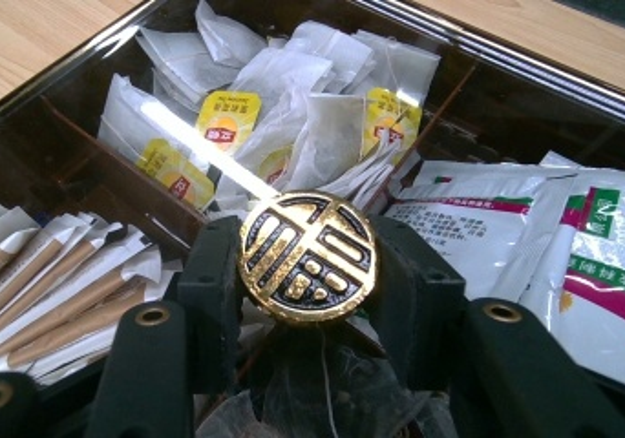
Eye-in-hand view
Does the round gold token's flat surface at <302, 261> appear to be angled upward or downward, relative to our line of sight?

up

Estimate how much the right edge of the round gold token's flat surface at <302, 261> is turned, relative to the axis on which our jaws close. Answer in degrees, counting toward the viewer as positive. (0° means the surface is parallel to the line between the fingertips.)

4

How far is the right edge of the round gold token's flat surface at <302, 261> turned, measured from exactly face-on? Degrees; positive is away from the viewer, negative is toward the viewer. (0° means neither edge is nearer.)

1

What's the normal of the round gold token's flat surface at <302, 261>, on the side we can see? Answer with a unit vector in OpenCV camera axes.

x=0.03, y=-0.45, z=-0.89

